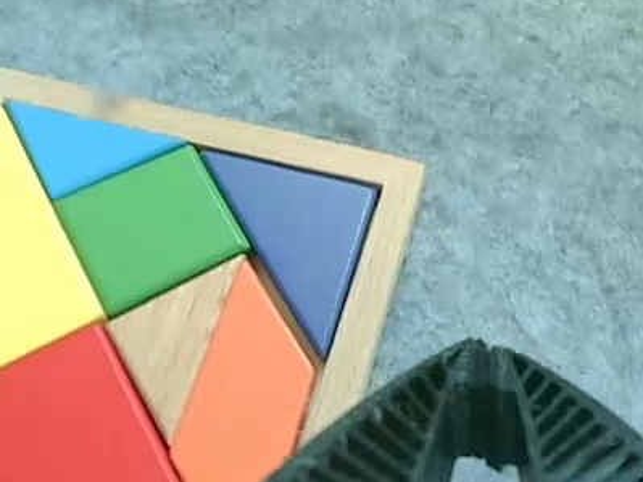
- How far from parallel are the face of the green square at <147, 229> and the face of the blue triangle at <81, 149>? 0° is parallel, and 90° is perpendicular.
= 2°.
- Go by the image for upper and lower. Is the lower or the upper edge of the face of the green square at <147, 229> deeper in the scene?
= The upper edge.
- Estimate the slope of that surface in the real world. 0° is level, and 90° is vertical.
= 0°.
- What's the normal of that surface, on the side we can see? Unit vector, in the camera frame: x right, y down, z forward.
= x=-0.10, y=-0.41, z=-0.91
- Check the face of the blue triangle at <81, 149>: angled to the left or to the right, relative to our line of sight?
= To the left.
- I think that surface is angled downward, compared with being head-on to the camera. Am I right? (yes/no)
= No.
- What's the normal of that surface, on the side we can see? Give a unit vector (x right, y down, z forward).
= x=-0.10, y=-0.44, z=-0.89
